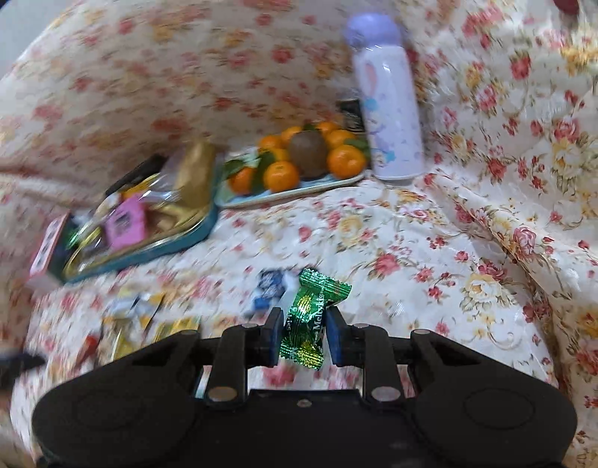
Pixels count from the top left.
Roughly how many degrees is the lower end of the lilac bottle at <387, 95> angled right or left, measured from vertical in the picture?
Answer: Right by 12 degrees.
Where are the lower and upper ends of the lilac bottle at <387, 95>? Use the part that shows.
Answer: <401, 180> and <367, 13>
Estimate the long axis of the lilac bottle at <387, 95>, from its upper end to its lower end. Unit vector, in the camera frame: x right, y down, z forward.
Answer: x=0.24, y=0.89, z=0.39
